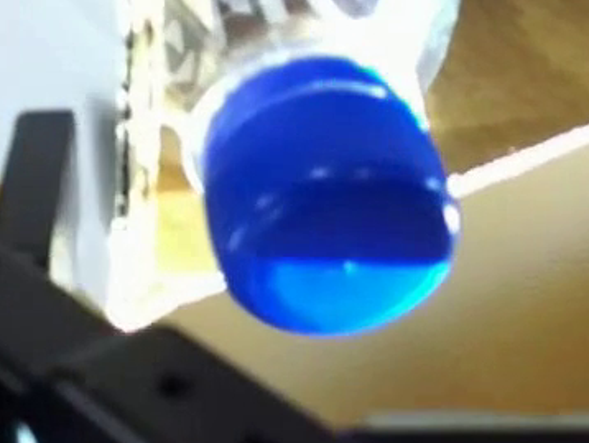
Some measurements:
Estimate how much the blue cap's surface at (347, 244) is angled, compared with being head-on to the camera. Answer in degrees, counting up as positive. -35
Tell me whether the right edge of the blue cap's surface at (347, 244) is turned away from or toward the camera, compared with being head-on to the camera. Away from the camera
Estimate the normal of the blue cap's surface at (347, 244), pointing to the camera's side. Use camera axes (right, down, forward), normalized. (0.17, 0.54, -0.82)
